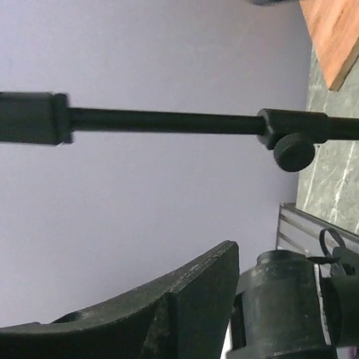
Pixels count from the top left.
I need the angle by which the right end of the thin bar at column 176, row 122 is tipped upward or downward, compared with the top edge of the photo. Down by 2°.
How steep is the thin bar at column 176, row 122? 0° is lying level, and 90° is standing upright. 84°.
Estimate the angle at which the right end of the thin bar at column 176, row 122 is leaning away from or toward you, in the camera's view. Away by 8°.
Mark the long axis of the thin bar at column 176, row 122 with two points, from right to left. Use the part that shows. column 265, row 126 and column 70, row 119
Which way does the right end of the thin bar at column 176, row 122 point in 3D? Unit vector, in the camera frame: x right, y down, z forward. x=0.99, y=-0.04, z=0.13
